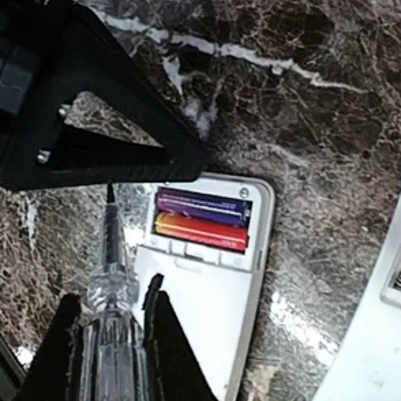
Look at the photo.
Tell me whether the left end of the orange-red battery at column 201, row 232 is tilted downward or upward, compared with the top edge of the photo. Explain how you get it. Ends: left column 155, row 221; right column 248, row 241
Result: Upward
